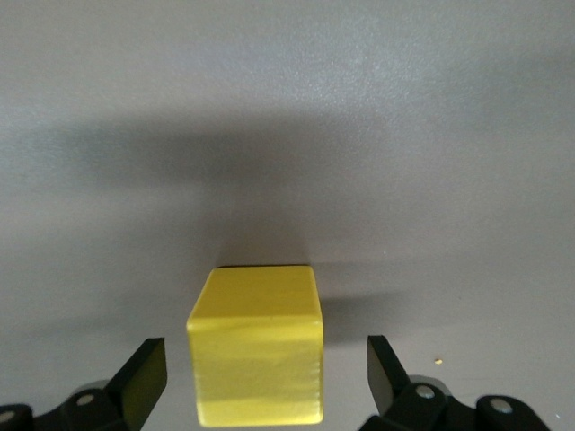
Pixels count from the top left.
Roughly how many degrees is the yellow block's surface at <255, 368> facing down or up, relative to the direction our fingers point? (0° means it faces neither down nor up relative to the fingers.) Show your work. Normal (right, down, forward): [-0.01, 0.26, -0.97]
Fingers: [0.00, -0.11, 0.99]
Result: 8° down
